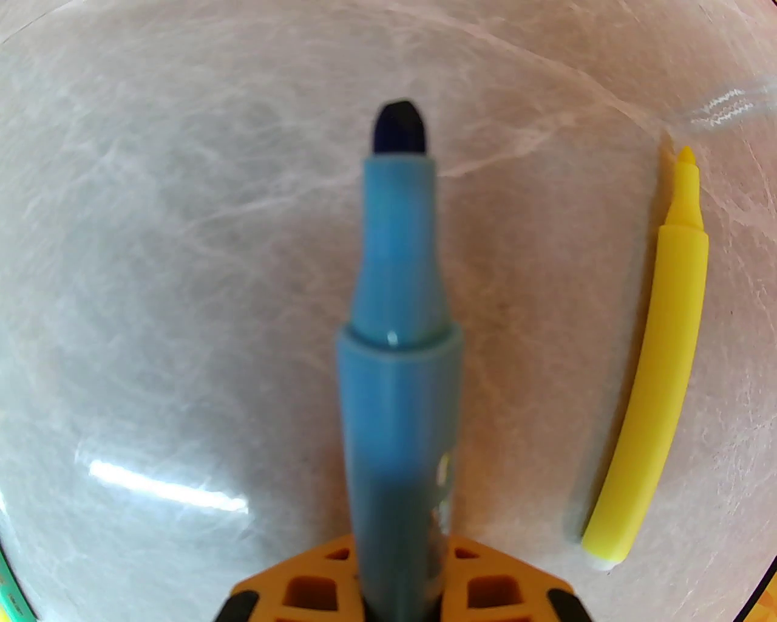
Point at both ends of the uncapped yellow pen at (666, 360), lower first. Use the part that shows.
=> (595, 563) and (684, 147)
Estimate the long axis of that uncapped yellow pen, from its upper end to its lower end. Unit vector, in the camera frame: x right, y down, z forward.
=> (-0.16, 0.98, 0.08)
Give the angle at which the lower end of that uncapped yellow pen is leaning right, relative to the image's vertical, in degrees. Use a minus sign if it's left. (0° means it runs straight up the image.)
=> -12
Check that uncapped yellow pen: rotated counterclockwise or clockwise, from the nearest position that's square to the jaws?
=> clockwise
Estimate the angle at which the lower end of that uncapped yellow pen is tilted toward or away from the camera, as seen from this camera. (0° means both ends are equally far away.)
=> 4° away
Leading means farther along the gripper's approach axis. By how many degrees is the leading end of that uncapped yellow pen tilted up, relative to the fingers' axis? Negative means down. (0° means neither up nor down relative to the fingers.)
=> 70
